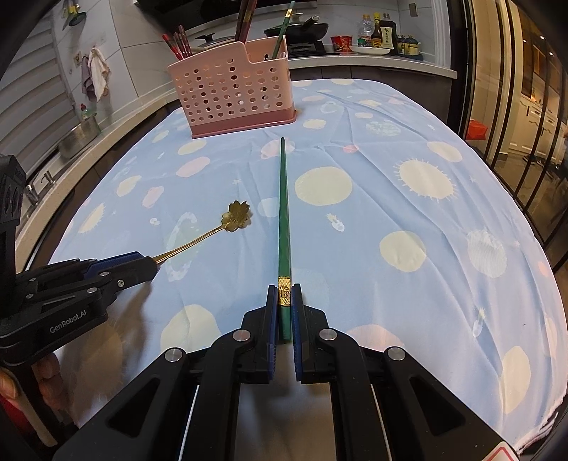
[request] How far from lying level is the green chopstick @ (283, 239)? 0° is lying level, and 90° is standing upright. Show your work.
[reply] Ends: upper (282, 137); lower (285, 341)
Axis, lower to upper (right, down, forward): (-0.01, -0.73, 0.68)
Up: (-0.16, -0.65, -0.74)
Result: 2 degrees.
